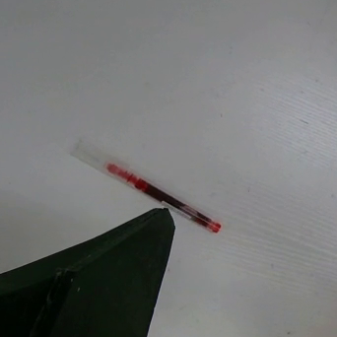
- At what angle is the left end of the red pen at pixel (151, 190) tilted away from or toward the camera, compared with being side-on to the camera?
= Away by 4°.
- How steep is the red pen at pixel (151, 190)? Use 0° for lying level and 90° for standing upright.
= 3°.
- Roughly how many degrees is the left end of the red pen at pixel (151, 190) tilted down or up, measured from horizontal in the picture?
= Up by 30°.
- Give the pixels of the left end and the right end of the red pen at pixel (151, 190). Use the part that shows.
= (75, 146) and (219, 229)
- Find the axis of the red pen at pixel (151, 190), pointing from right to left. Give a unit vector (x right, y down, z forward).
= (-0.85, -0.53, 0.06)
